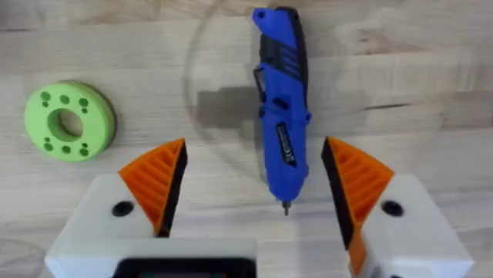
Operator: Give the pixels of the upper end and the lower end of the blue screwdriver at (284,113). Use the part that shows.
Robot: (280,5) and (288,215)
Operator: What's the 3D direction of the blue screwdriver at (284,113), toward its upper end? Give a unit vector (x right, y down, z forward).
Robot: (-0.07, -0.96, -0.26)
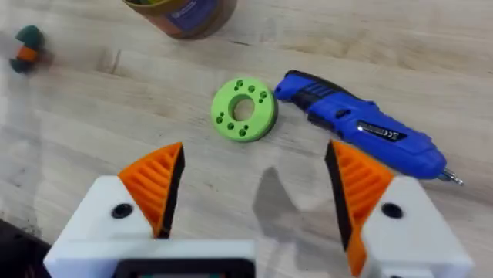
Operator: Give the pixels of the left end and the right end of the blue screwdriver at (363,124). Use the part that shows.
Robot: (283,75) and (461,185)
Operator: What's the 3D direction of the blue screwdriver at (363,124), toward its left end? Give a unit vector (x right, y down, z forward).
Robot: (-0.74, -0.57, 0.36)
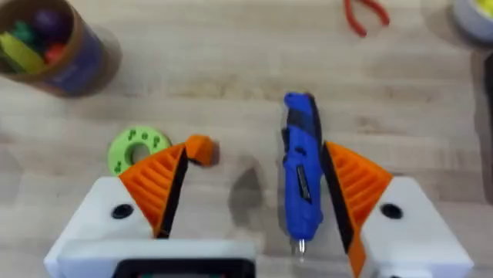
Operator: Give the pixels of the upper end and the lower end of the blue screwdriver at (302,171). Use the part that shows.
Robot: (303,92) and (302,255)
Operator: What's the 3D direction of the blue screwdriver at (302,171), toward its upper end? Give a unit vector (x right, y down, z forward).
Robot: (0.07, -0.96, 0.29)
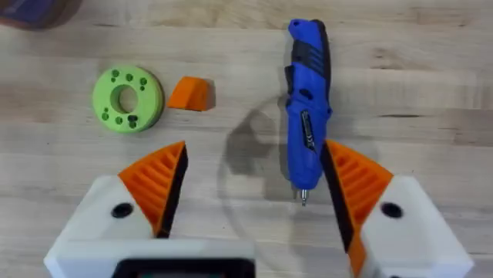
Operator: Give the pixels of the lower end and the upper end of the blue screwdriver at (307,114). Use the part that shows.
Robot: (302,205) and (312,18)
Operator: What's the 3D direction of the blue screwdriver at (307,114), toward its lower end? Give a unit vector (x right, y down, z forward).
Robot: (-0.05, 1.00, 0.02)
